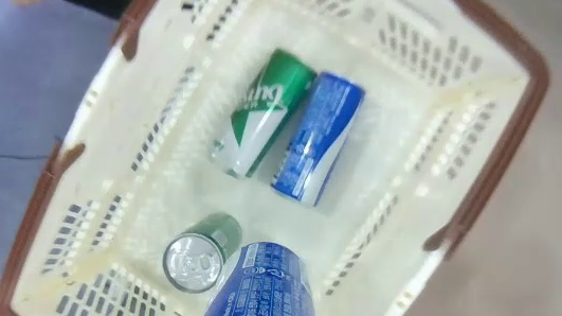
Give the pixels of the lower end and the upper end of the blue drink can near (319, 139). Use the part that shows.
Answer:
(294, 199) and (342, 78)
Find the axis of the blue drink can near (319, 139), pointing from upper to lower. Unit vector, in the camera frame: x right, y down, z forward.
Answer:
[-0.37, 0.93, 0.01]
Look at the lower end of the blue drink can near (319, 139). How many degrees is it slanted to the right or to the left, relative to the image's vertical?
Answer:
22° left
